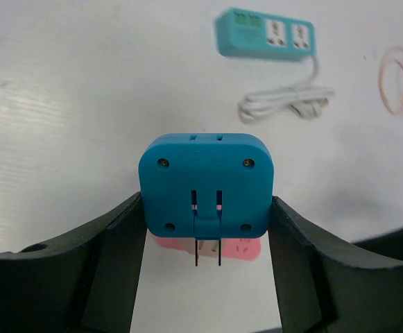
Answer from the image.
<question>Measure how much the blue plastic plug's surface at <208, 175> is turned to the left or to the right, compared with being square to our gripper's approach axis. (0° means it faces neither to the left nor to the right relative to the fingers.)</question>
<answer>To the left by 1°</answer>
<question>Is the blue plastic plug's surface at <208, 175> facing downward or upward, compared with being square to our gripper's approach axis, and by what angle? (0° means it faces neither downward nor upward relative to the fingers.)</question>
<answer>Upward by 28°</answer>
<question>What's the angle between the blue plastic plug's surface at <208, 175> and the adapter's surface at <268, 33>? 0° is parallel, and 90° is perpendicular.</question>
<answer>37°</answer>
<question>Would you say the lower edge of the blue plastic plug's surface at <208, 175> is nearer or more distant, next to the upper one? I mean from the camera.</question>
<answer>More distant</answer>
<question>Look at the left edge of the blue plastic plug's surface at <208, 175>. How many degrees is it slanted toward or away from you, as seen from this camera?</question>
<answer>Away from me by 4°</answer>
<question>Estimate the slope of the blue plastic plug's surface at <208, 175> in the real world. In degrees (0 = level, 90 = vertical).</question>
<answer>38°</answer>
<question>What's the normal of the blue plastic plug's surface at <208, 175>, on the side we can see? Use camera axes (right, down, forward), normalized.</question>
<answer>[-0.09, 0.37, -0.93]</answer>
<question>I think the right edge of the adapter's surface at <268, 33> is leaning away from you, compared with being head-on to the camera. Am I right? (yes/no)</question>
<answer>Yes</answer>
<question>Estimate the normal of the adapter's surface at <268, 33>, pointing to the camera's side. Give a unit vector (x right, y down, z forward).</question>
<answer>[0.46, 0.05, -0.89]</answer>
